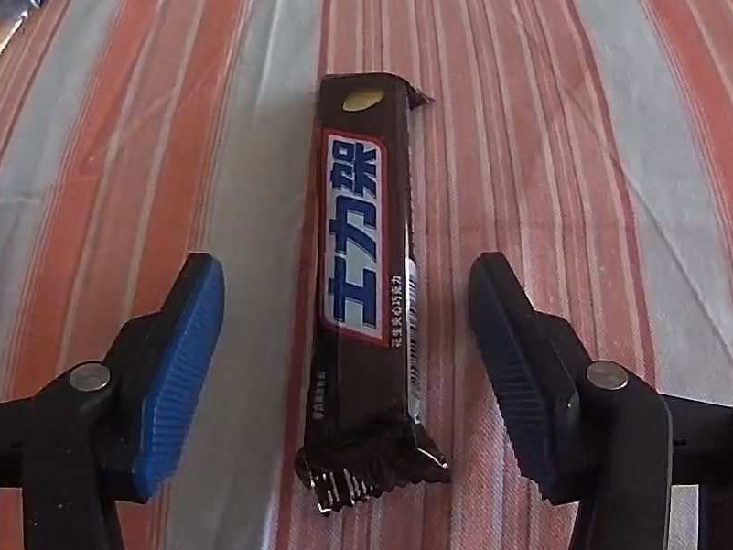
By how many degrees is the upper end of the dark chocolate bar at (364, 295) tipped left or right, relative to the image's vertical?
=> Left by 1 degree.
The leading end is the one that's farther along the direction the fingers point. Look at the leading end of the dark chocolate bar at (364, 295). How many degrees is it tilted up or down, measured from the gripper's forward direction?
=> Up by 43 degrees.
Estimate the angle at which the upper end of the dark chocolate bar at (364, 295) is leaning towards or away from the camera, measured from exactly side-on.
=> Away by 17 degrees.
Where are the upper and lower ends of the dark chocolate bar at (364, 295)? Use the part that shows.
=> (360, 73) and (365, 513)
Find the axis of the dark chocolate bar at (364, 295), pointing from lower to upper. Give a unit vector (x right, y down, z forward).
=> (-0.02, -0.96, 0.29)
